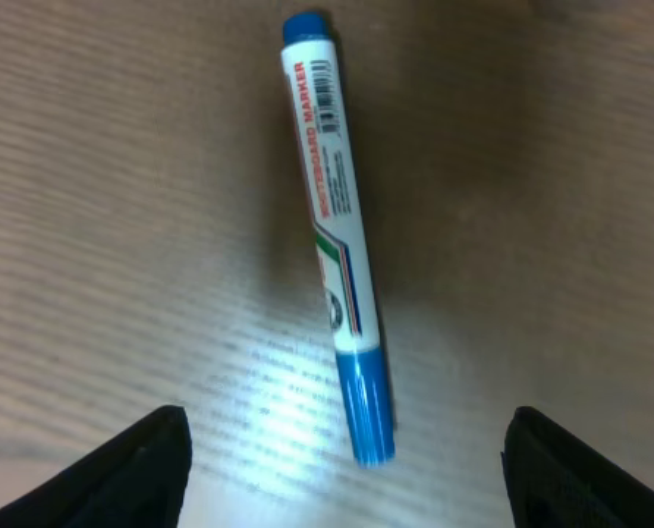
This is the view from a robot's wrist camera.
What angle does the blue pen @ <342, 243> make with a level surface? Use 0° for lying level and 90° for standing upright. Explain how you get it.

Ends: upper <303, 13>; lower <379, 463>
Axis, lower to upper (right, down, forward): x=-0.17, y=-0.98, z=-0.13
Up: x=-0.08, y=0.14, z=-0.99
Result: 0°

